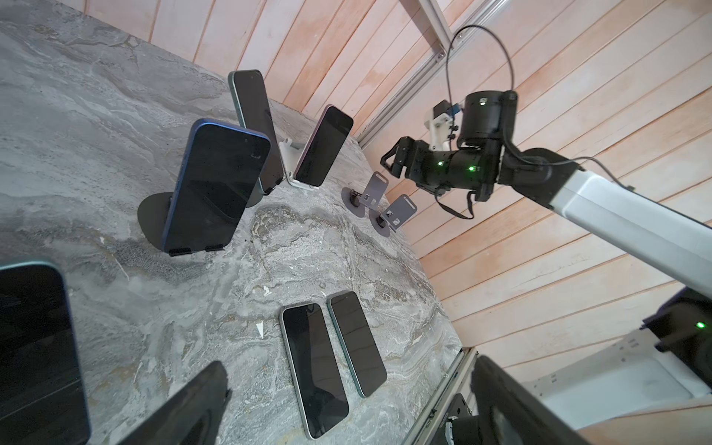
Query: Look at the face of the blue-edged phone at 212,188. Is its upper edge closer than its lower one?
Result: Yes
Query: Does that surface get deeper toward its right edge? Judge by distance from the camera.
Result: Yes
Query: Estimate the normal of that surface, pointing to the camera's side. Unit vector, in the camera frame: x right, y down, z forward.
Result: x=0.59, y=0.71, z=-0.39
